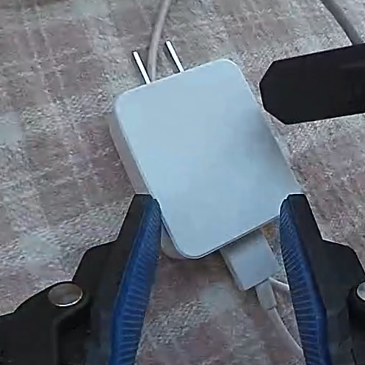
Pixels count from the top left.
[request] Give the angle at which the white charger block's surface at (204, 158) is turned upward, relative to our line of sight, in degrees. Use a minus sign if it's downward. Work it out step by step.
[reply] Normal (right, down, forward): (0.25, -0.18, -0.95)
Result: 14
